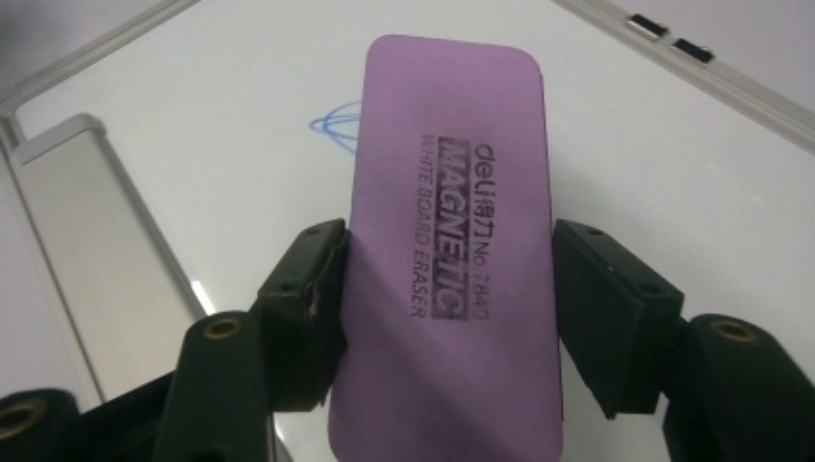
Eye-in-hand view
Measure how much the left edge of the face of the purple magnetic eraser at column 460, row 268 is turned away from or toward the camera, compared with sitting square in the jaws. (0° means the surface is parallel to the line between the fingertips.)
1 degree toward
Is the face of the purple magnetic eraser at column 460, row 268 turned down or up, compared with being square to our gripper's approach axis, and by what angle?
35 degrees up
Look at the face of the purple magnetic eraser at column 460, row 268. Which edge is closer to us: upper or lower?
lower
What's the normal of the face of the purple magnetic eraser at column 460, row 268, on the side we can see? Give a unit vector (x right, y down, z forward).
x=0.03, y=-0.29, z=-0.96
